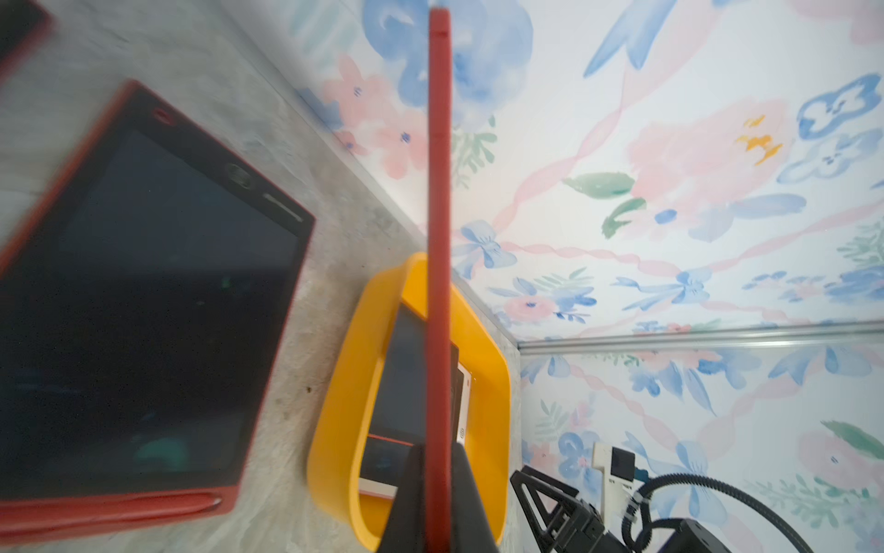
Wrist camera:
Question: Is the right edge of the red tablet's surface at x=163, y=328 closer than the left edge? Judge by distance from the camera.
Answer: no

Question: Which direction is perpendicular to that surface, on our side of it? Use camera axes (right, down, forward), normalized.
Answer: (0.88, -0.15, -0.46)

